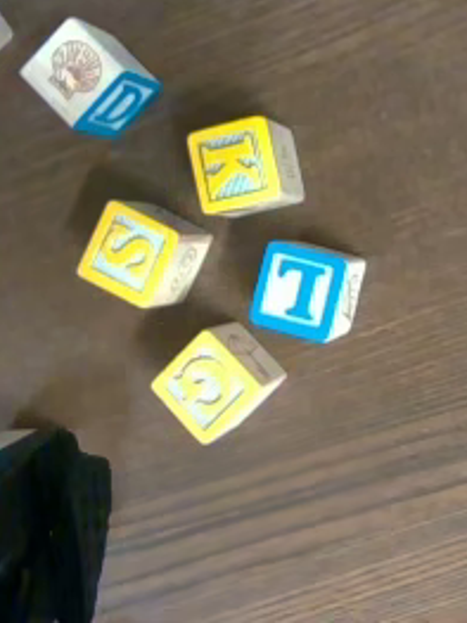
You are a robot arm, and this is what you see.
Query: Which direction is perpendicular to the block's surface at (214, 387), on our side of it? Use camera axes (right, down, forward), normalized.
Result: [-0.36, 0.10, -0.93]
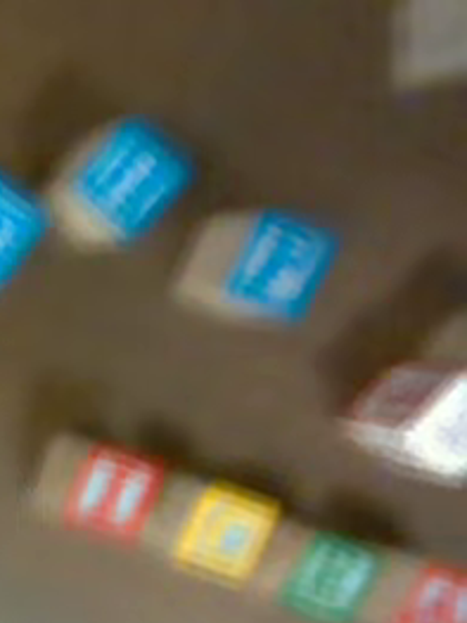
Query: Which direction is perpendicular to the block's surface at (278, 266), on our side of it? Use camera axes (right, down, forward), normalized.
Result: [0.53, 0.06, -0.84]
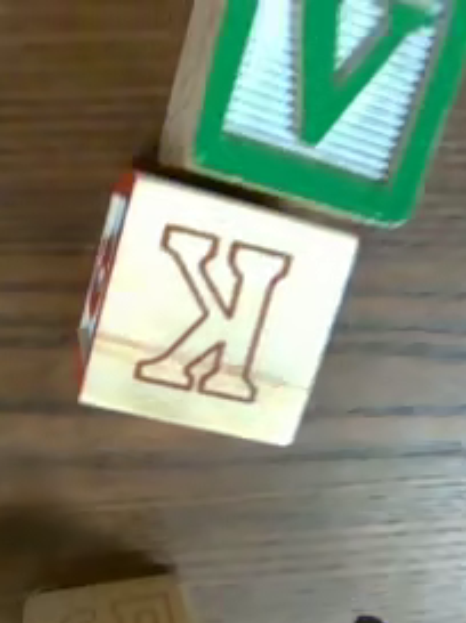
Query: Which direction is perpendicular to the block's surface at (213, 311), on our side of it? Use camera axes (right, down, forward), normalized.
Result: [0.21, 0.21, -0.95]
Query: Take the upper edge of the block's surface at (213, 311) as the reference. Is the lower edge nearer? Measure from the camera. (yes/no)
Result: no
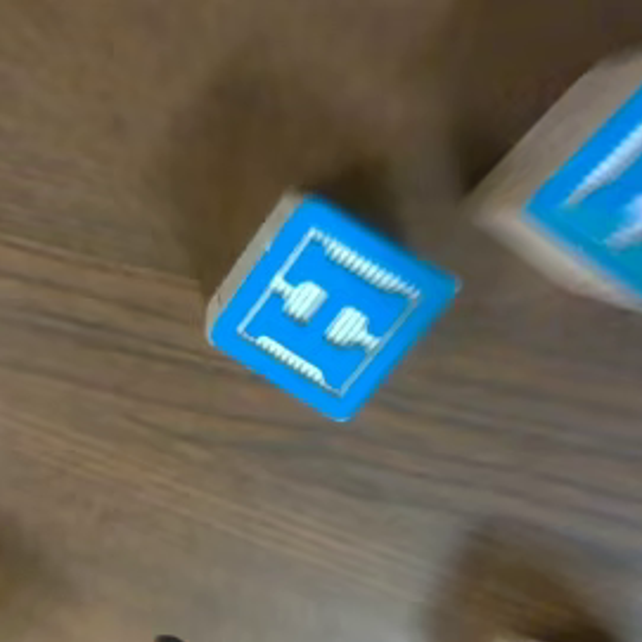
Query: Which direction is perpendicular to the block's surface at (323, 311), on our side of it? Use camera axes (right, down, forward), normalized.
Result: [0.11, 0.18, -0.98]
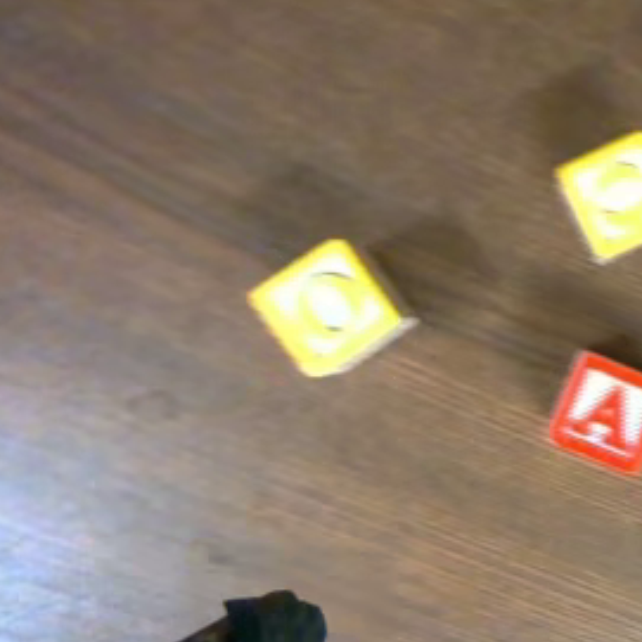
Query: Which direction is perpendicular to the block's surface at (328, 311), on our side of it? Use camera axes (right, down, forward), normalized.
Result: [-0.28, -0.01, -0.96]
